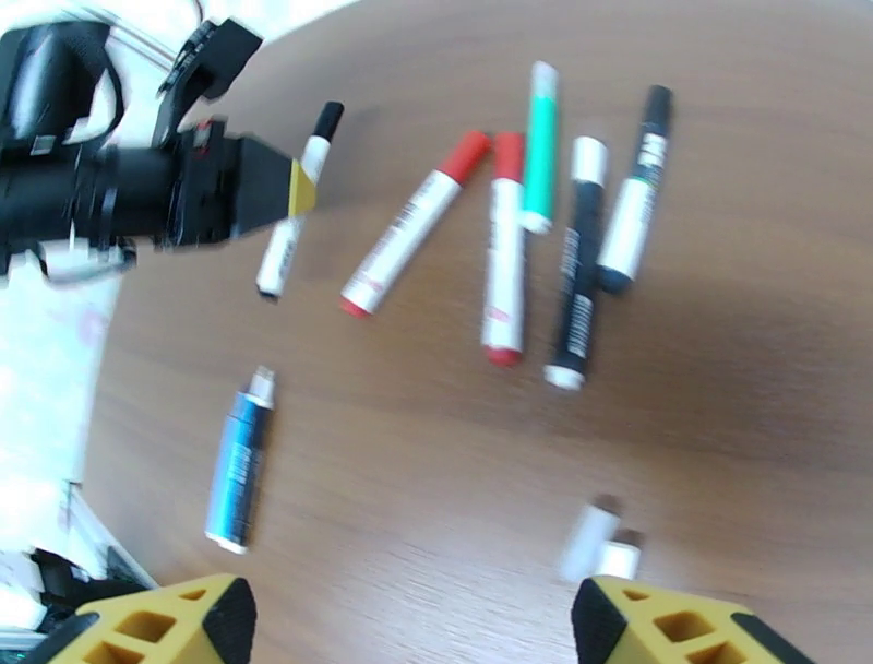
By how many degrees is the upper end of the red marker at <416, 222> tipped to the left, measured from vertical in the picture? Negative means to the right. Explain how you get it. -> Ends: upper <483, 133>; lower <351, 314>
Result: -36
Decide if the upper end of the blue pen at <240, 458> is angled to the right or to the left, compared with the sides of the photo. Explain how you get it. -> Ends: upper <261, 366>; lower <224, 550>
Result: to the right
